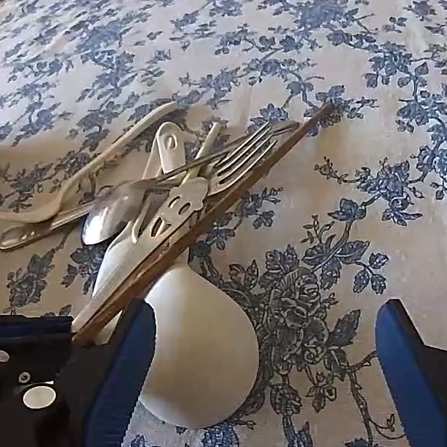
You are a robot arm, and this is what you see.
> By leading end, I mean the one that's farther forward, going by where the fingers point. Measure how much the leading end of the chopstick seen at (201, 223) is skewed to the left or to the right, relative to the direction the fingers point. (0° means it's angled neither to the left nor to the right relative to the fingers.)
Right by 34°.
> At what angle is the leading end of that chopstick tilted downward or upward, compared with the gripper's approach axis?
Up by 24°.
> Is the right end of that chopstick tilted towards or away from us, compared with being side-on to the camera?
Away.
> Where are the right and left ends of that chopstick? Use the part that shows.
(331, 104) and (73, 344)
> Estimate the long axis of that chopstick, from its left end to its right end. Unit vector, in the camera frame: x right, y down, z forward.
[0.59, -0.57, 0.58]
